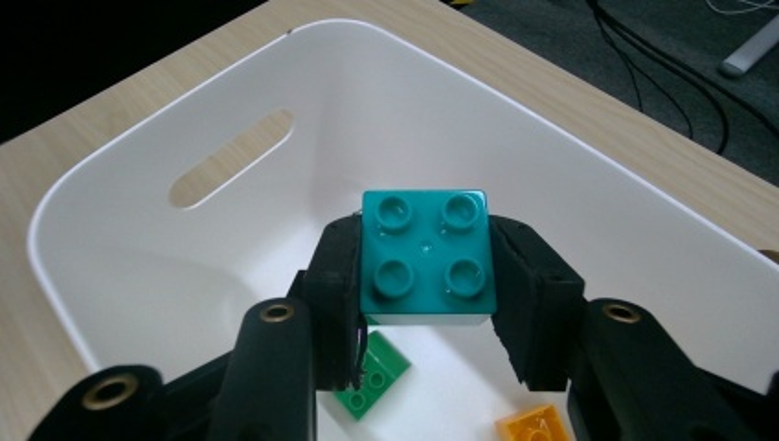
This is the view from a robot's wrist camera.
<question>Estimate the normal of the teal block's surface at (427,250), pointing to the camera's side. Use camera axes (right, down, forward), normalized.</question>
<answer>(0.00, -0.39, -0.92)</answer>
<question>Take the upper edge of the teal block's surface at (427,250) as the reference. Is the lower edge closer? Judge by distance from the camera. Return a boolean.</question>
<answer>true</answer>
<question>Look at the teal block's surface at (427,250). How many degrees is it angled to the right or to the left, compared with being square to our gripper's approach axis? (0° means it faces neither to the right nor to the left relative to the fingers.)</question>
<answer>0°</answer>
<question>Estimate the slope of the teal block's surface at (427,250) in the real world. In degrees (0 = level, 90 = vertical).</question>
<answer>6°</answer>
